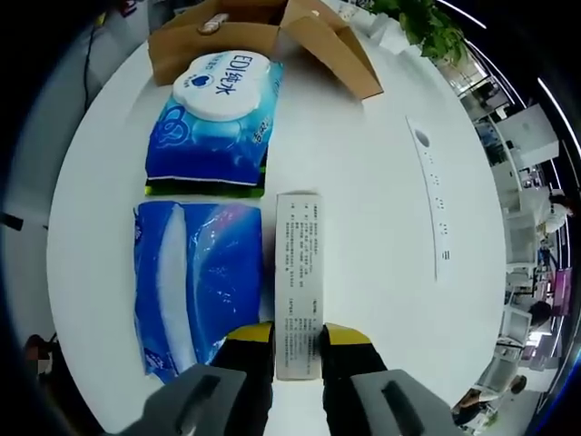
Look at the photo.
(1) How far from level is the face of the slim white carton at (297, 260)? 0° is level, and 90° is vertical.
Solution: 14 degrees
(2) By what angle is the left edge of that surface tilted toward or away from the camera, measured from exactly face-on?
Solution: toward by 2 degrees
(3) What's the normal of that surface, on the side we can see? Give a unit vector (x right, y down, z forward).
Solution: (0.00, -0.21, -0.98)
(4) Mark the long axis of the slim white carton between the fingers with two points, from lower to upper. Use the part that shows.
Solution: (299, 380) and (299, 192)
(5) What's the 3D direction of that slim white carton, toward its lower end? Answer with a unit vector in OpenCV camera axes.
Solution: (-0.01, 0.97, -0.25)
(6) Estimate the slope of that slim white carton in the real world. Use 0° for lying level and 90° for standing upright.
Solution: 2 degrees
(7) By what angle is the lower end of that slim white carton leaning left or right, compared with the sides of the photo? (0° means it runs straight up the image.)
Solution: 0 degrees
